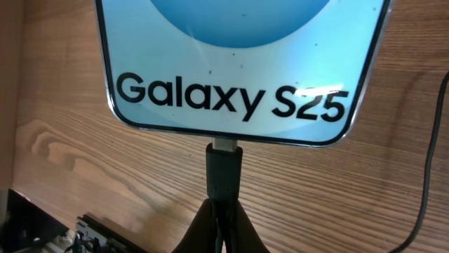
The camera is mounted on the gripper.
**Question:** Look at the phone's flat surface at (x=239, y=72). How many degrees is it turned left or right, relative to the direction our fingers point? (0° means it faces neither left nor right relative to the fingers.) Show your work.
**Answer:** Normal (right, down, forward): x=-0.11, y=0.34, z=-0.93
Fingers: x=0.00, y=-0.42, z=0.91
Result: Left by 7°

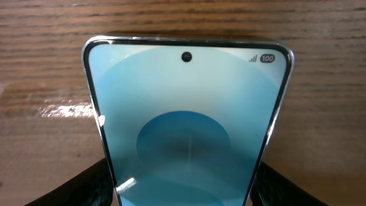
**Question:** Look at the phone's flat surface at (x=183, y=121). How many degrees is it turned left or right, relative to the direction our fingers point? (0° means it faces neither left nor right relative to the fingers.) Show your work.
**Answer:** Normal (right, down, forward): x=-0.03, y=0.44, z=-0.90
Fingers: x=0.01, y=-0.44, z=0.90
Result: Left by 1°

